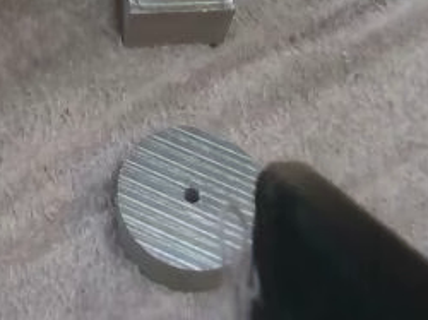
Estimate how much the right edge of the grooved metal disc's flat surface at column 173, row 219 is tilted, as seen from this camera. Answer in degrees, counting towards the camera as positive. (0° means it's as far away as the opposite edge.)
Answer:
-5
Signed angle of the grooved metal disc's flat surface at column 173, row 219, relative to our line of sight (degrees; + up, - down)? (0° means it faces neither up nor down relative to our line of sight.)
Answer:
16
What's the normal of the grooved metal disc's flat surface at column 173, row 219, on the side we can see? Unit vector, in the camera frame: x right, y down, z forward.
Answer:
x=0.11, y=-0.33, z=-0.94
